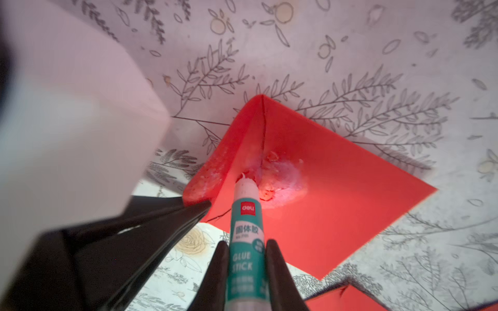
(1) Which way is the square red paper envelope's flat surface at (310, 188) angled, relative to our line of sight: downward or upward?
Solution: downward
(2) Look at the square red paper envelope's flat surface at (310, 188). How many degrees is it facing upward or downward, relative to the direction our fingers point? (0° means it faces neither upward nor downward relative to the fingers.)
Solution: downward by 1 degree
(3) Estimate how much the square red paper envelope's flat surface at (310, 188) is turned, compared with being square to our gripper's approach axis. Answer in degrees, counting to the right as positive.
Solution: -3
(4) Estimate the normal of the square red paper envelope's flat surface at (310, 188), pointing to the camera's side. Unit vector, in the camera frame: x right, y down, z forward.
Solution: (-0.04, 0.47, -0.88)
